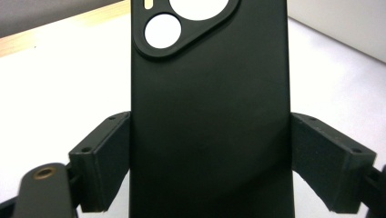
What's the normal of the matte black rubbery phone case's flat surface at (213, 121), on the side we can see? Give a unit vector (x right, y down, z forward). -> (-0.07, 0.00, -1.00)
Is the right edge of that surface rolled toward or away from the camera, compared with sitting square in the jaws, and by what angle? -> toward by 4 degrees
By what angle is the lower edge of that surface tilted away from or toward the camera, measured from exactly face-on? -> away by 3 degrees
